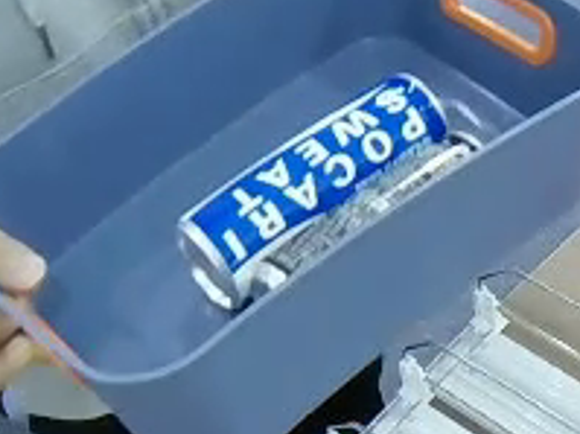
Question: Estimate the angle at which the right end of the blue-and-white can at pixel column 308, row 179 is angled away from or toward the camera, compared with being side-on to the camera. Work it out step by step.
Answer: Ends: right column 434, row 96; left column 186, row 269
Axis, left to right (right, down, forward): (0.77, -0.55, 0.32)
Result: Away from the camera by 21°

